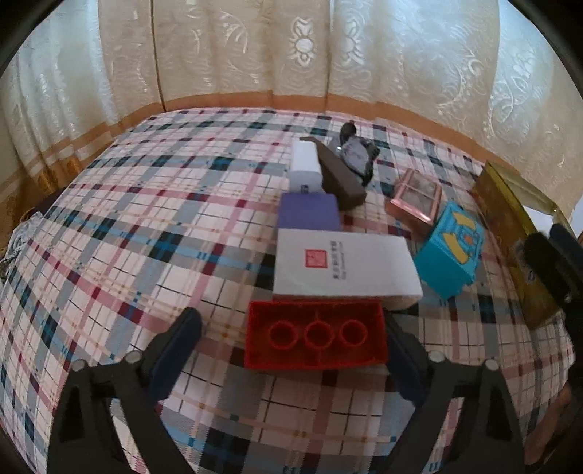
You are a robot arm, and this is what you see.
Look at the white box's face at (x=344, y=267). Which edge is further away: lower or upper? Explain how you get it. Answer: Normal (right, down, forward): [0.03, -0.63, -0.78]
Result: The upper edge.
